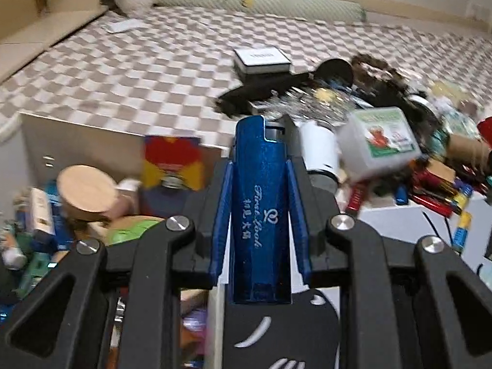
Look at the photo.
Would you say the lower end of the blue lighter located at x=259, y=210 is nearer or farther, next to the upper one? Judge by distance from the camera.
nearer
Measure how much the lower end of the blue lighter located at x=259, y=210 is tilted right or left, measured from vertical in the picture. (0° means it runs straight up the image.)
right by 1°
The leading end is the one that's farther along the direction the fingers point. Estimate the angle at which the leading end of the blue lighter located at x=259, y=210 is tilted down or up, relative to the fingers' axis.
up by 39°
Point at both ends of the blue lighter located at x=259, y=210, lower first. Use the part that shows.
x=261, y=304 and x=257, y=115
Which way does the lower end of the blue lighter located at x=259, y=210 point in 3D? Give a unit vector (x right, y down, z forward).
[0.00, 0.95, -0.31]
